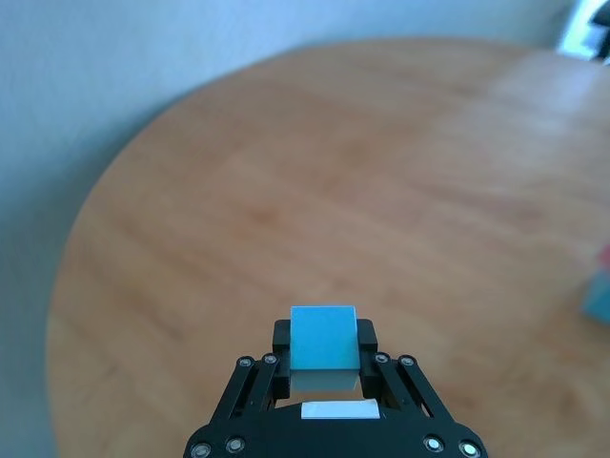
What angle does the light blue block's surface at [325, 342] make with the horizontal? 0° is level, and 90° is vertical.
7°.
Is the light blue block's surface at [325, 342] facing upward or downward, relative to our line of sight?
Up.
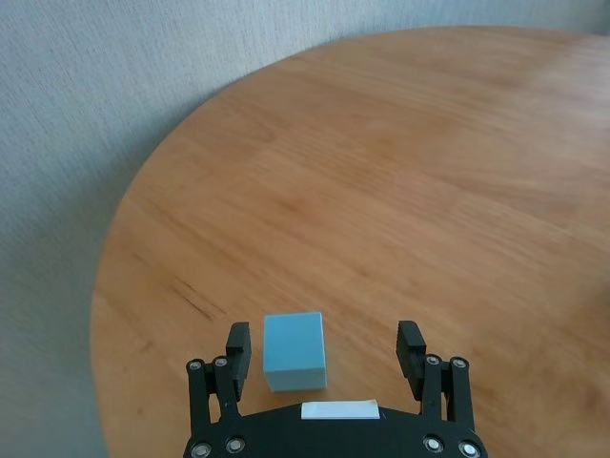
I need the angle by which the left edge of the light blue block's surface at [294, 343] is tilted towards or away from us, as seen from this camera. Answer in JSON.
{"direction": "away", "degrees": 6}
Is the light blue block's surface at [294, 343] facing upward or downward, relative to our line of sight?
Up.
